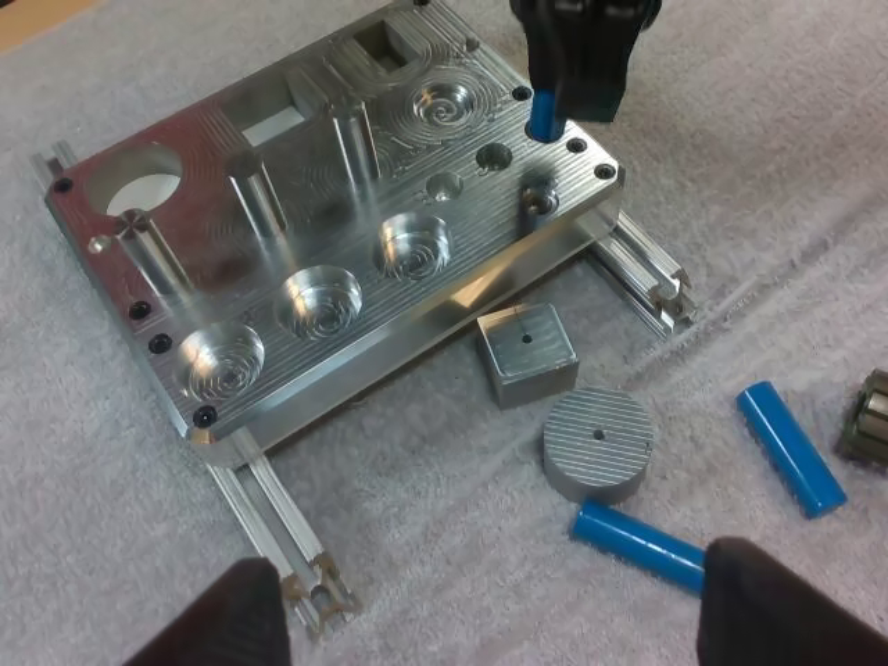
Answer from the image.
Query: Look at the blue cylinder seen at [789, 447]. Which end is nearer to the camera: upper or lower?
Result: lower
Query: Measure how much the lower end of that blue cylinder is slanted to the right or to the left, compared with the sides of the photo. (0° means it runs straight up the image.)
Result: right by 32°
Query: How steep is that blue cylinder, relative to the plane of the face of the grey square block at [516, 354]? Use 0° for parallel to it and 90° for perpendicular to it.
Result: 0°
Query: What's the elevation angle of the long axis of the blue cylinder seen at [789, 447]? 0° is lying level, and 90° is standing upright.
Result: 0°
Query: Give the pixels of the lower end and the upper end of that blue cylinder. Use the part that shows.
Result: [829, 512] and [750, 386]
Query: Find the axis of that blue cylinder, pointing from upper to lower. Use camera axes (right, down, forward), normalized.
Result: x=0.34, y=0.80, z=-0.50
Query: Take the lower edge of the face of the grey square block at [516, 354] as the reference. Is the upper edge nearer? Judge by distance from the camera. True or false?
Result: false
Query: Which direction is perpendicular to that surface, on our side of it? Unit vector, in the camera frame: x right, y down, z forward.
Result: x=-0.09, y=-0.50, z=-0.86
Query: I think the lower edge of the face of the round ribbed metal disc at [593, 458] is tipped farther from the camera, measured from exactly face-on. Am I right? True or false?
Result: false
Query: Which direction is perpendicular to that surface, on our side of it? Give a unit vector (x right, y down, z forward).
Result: x=-0.09, y=-0.49, z=-0.86
